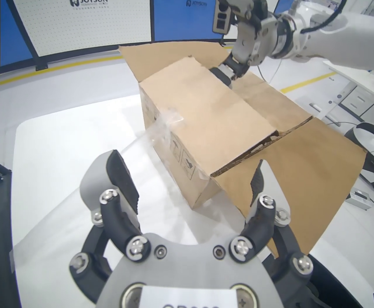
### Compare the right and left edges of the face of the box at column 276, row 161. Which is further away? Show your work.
Normal (right, down, forward): x=0.11, y=-0.53, z=-0.84
Result: the right edge

